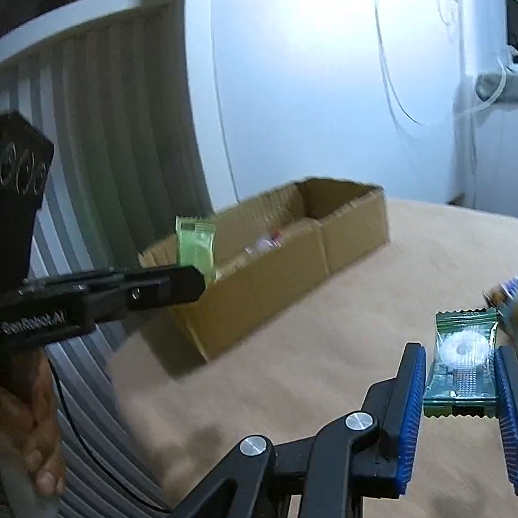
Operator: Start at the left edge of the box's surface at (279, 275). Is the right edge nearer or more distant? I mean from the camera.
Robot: More distant
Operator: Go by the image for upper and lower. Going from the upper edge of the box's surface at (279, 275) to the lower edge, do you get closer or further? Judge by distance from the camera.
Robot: Further
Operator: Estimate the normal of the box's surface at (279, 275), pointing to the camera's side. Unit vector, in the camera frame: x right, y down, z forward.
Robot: [0.50, 0.29, -0.81]
